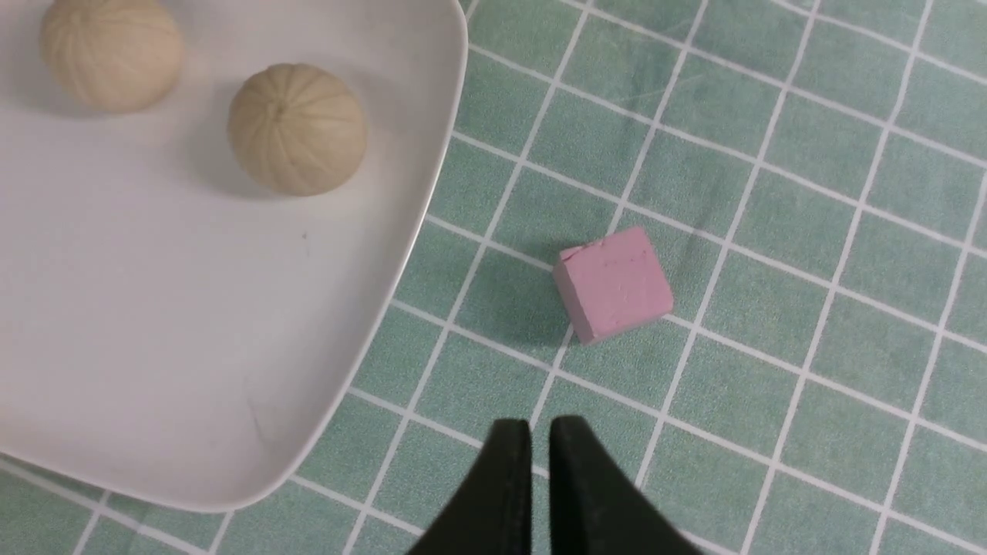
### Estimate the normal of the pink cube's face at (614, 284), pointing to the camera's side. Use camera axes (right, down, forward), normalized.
[0.00, -0.21, -0.98]

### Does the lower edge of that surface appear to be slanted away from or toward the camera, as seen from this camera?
toward the camera

